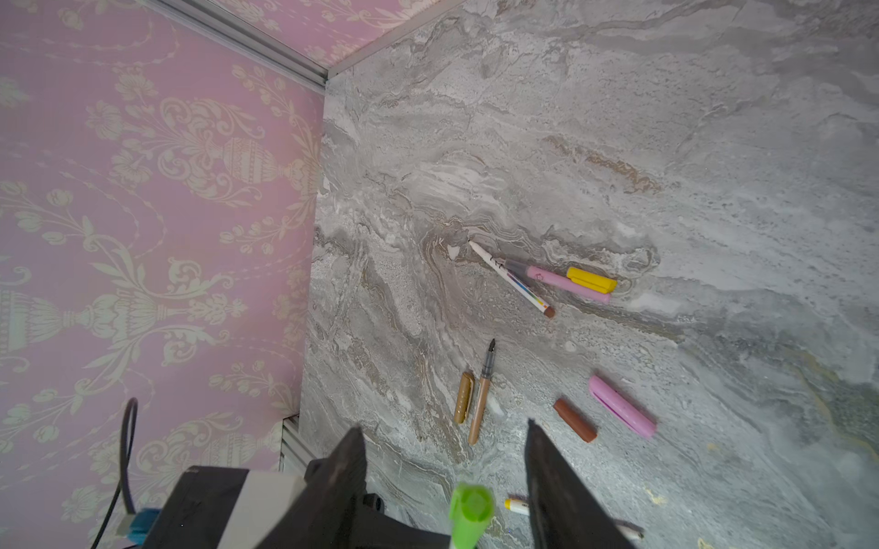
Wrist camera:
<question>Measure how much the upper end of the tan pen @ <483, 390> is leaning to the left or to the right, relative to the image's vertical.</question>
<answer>to the right by 11°</answer>
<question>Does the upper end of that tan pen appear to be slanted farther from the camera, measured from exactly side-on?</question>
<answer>no</answer>
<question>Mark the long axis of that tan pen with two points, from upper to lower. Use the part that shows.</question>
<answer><493, 339> and <472, 445></answer>
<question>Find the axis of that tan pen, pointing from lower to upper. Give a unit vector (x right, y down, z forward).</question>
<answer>x=0.19, y=-0.98, z=-0.12</answer>
